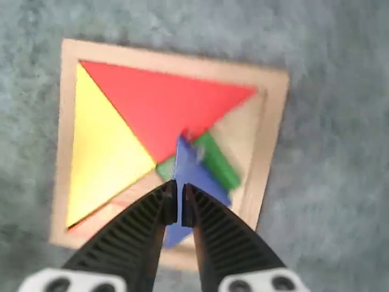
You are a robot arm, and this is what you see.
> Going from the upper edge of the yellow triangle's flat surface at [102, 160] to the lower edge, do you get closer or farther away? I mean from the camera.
farther away
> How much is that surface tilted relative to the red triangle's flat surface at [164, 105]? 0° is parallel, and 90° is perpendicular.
3°
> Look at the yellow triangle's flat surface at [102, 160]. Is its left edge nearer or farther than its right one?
farther
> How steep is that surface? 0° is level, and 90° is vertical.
3°
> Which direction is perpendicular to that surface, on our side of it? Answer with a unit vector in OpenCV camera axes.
[-0.12, 0.19, -0.97]
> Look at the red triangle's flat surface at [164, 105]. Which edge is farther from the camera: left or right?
left
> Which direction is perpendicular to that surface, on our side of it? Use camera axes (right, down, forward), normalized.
[-0.08, 0.22, -0.97]
